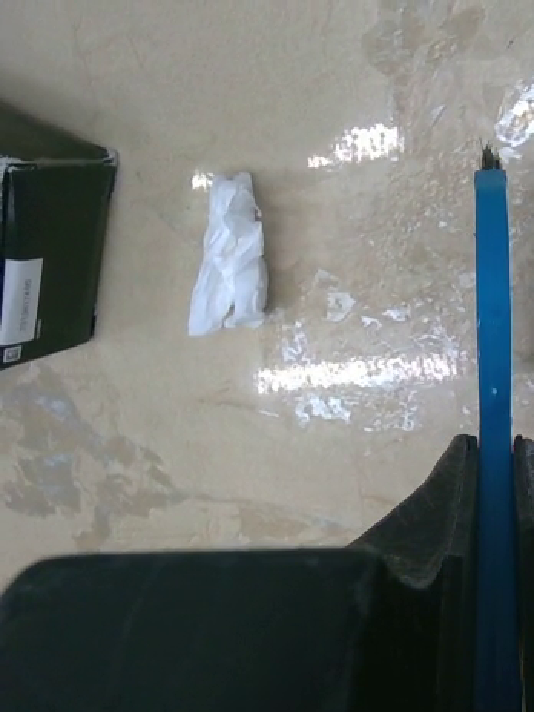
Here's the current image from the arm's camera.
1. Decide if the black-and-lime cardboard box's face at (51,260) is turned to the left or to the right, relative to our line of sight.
Right.
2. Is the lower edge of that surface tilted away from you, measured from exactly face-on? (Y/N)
Y
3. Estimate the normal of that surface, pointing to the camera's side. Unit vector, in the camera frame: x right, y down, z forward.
x=0.82, y=0.42, z=-0.38
